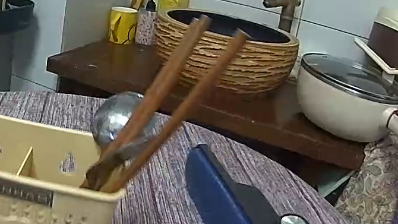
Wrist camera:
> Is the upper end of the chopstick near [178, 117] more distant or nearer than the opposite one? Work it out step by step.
Ends: upper [244, 32]; lower [106, 197]
Axis, lower to upper (right, down, forward): [0.63, -0.74, -0.25]
Result: nearer
